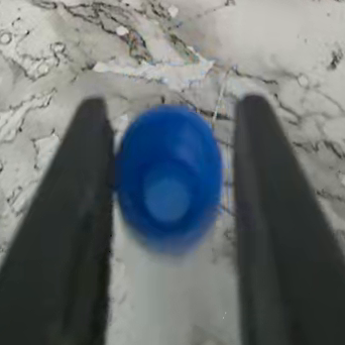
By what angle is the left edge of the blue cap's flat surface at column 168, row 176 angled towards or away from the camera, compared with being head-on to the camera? away by 1°
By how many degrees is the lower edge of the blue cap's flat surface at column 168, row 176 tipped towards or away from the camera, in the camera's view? away by 17°
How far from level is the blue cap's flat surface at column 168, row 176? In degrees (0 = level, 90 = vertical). 39°
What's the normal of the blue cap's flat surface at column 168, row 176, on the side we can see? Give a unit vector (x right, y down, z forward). [-0.02, 0.30, -0.95]
